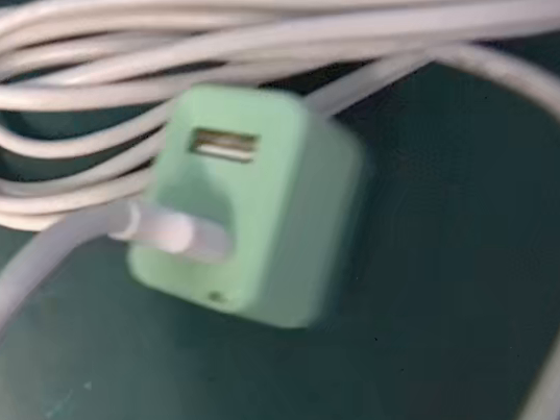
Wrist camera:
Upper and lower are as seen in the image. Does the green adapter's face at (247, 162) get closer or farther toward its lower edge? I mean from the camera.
closer

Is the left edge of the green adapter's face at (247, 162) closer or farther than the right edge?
farther

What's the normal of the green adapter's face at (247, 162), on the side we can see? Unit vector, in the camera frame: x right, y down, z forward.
[-0.13, -0.18, -0.98]

